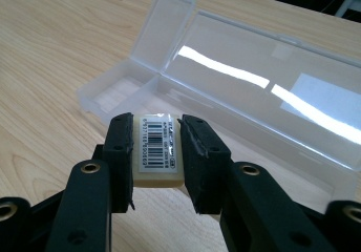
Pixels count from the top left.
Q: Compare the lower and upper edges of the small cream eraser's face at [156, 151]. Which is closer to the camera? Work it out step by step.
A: Normal (right, down, forward): (0.15, -0.49, -0.86)
Result: Lower.
